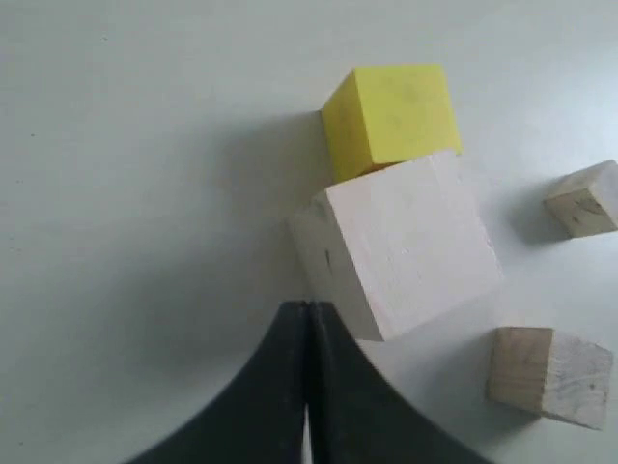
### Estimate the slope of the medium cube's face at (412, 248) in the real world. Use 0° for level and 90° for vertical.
1°

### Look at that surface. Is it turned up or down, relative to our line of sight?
up

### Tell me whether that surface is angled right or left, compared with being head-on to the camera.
right

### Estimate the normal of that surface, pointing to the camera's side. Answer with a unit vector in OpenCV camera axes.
(0.29, -0.15, -0.94)

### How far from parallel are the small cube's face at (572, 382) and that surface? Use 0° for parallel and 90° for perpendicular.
0°

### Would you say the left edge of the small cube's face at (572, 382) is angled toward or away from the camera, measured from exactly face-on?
toward the camera

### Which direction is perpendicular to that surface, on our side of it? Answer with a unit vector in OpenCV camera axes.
(0.30, -0.16, -0.94)

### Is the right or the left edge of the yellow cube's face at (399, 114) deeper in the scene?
the right edge

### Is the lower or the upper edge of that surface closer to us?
the lower edge

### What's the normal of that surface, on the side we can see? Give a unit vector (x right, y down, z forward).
(0.30, -0.15, -0.94)

